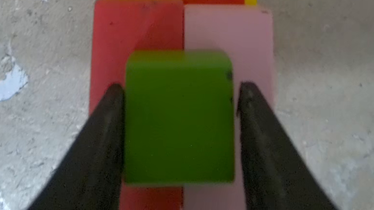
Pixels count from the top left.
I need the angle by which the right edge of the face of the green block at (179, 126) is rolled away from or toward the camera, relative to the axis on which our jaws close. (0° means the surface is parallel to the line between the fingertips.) Away from the camera by 1°.
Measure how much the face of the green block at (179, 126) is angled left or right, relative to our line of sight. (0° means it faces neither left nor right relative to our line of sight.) Right by 1°.
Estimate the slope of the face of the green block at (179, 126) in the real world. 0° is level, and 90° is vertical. 2°.
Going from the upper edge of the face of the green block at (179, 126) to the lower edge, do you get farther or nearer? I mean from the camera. Farther.
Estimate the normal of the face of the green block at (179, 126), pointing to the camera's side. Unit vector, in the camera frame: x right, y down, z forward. (0.04, 0.31, -0.95)
